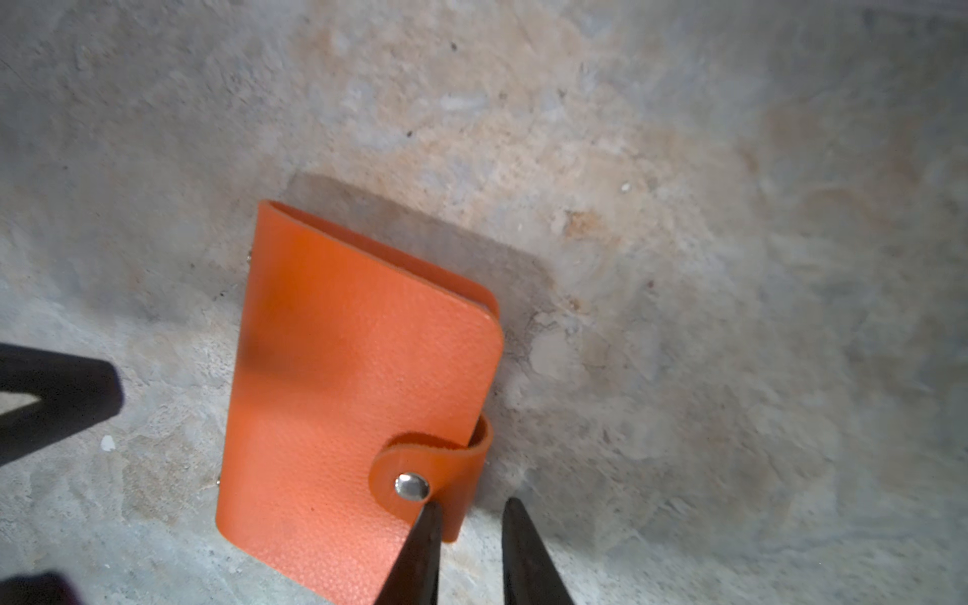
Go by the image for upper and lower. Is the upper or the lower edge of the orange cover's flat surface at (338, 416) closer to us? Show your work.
Normal (right, down, forward): (-0.20, 0.17, -0.96)
Result: the upper edge
